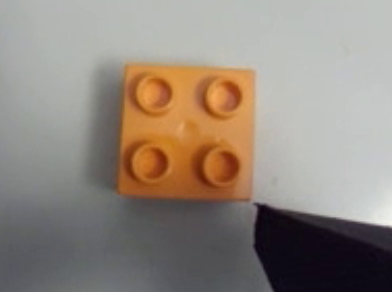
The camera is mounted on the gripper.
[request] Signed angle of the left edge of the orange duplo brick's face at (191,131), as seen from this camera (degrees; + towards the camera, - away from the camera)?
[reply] 3
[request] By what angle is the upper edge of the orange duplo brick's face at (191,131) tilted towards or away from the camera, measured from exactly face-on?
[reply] 7 degrees away
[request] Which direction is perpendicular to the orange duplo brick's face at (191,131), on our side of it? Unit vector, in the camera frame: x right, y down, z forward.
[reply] (0.06, -0.09, -0.99)
